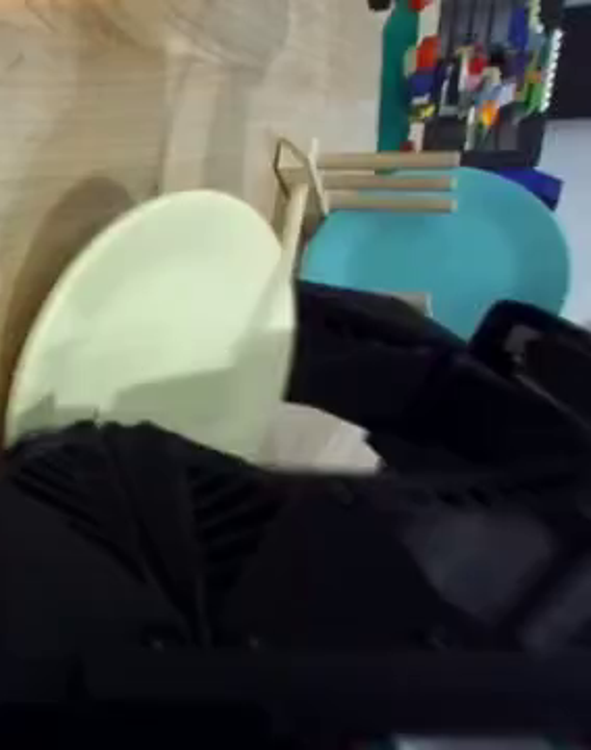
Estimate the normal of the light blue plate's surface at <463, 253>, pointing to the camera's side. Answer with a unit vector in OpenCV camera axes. (-0.07, -0.05, -1.00)
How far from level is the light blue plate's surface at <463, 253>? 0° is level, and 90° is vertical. 84 degrees
